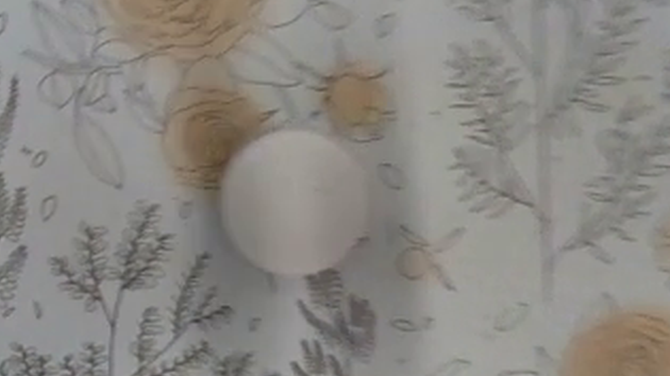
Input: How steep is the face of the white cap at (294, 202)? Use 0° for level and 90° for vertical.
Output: 0 degrees
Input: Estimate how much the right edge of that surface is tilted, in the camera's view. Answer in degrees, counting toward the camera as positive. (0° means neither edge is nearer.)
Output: -2
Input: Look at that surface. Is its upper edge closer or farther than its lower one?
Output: closer
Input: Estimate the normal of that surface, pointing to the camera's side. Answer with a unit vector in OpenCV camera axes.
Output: [0.08, 0.16, -0.98]
